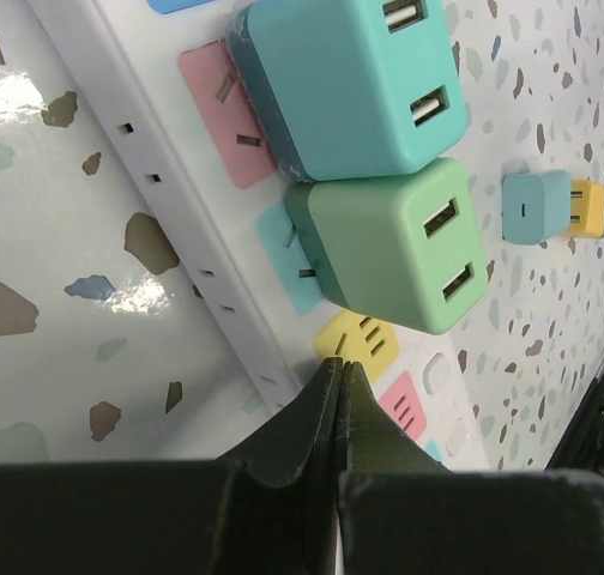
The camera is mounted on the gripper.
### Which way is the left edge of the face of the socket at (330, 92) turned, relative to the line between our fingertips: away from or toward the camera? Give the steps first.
Normal (right, down, forward): (-0.63, 0.59, -0.51)
Line between the fingertips: (0.99, 0.00, -0.12)
Result: away from the camera

